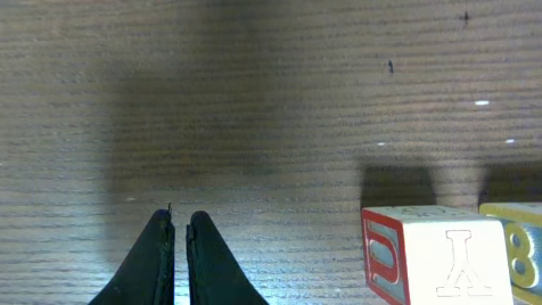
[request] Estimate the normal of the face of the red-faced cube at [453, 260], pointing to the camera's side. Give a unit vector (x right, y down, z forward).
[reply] (0.20, 0.01, -0.98)
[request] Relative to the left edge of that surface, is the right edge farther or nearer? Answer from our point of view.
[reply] Farther.
